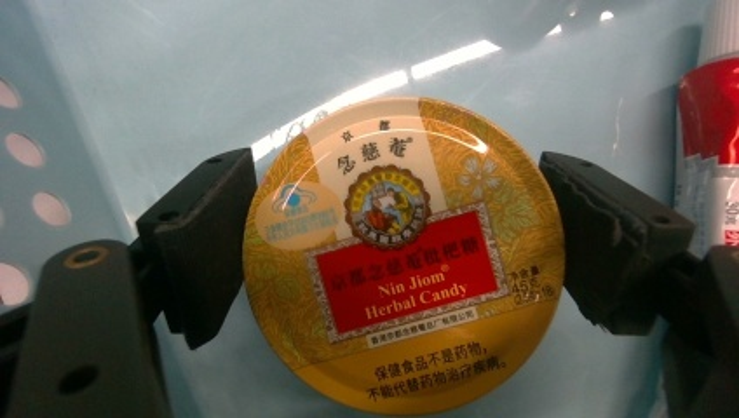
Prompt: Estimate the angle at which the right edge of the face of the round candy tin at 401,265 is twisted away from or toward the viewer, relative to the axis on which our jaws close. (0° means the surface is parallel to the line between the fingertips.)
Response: 1 degree toward the viewer

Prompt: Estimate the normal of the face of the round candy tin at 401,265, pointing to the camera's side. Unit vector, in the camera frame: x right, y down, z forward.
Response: (-0.02, 0.02, -1.00)

